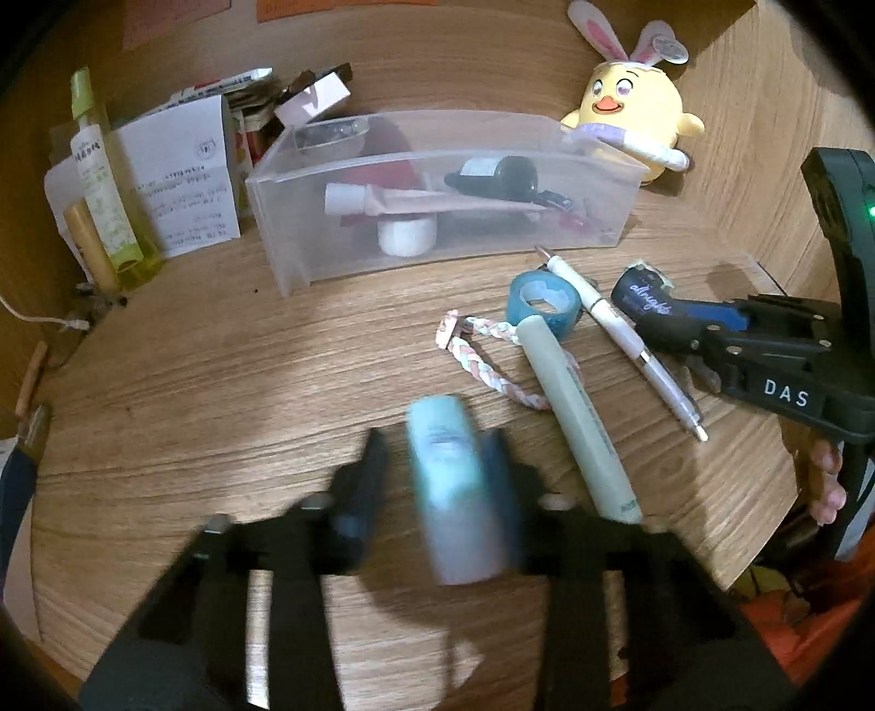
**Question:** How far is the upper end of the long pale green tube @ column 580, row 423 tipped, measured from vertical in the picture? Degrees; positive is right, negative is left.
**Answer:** -26

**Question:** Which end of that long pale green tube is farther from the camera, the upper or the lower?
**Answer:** the upper end

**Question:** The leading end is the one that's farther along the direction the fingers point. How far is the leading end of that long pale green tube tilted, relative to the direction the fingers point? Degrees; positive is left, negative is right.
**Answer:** 19

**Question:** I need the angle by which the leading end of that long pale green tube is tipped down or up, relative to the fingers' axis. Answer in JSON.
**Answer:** {"direction": "up", "degrees": 37}

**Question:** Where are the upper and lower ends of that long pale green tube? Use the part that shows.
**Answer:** column 525, row 318 and column 627, row 530

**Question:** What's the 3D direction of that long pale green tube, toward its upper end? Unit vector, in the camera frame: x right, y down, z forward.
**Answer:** [-0.26, -0.77, 0.58]

